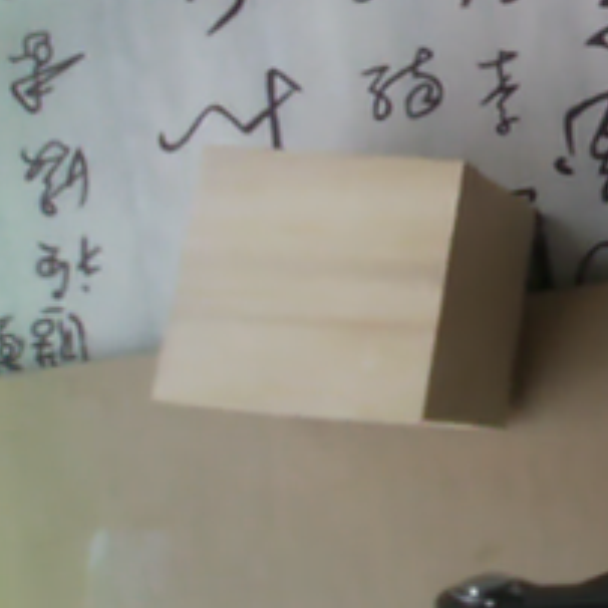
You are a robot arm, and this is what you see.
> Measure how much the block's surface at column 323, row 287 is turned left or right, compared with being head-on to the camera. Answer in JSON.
{"direction": "left", "degrees": 24}
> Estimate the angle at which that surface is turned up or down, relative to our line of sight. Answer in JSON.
{"direction": "up", "degrees": 7}
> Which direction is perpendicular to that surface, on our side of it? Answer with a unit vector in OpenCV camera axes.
(-0.41, -0.10, -0.90)
